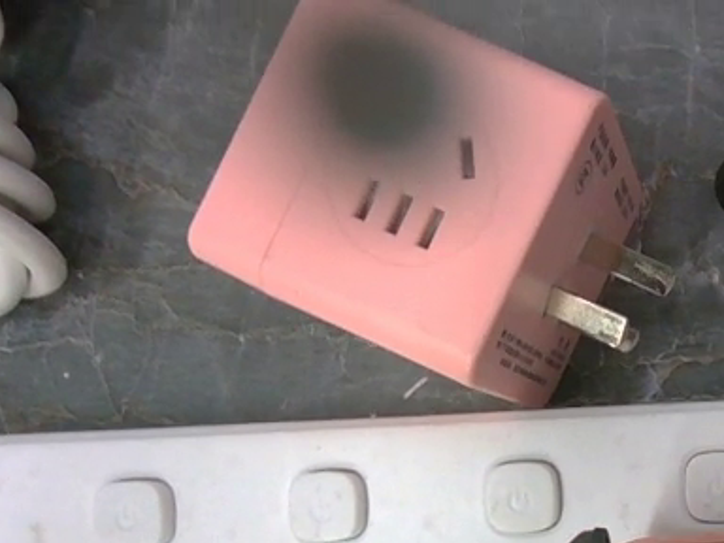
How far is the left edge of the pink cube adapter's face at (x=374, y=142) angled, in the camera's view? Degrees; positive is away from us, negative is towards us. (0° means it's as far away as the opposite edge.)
25
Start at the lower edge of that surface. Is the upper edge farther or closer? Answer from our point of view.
farther
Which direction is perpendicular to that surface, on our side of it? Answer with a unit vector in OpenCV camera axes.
x=-0.42, y=-0.23, z=-0.88
